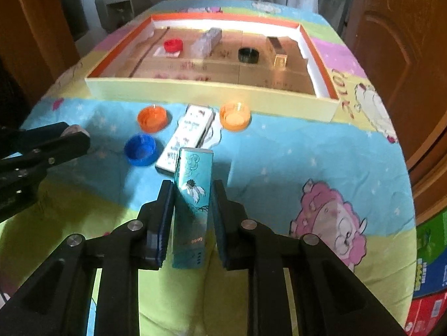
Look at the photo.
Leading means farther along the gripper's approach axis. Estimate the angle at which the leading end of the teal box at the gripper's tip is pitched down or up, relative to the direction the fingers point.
up by 55°
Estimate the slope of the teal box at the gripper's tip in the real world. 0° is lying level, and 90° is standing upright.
18°
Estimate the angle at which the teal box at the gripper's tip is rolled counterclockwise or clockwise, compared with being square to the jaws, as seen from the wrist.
clockwise by 4°
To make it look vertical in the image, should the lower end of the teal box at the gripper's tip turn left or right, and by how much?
turn it right by 4°
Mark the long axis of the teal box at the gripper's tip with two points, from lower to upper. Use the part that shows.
(187, 269) and (195, 148)
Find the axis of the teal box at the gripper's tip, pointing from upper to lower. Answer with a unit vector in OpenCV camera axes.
x=-0.02, y=0.98, z=-0.20
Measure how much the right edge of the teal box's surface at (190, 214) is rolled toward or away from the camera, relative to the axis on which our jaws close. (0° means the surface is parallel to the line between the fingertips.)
away by 7°
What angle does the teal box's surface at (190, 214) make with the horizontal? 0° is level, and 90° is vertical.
23°
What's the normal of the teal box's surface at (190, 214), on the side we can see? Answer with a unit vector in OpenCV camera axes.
x=0.27, y=-0.18, z=-0.95
